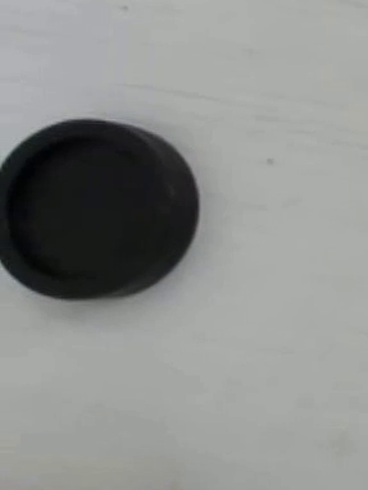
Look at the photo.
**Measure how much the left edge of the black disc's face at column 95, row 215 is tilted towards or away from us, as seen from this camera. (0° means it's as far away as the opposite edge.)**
37° away

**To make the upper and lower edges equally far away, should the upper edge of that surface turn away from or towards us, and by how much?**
turn it 5° towards us

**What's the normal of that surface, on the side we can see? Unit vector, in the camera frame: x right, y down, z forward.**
(-0.55, -0.04, -0.84)

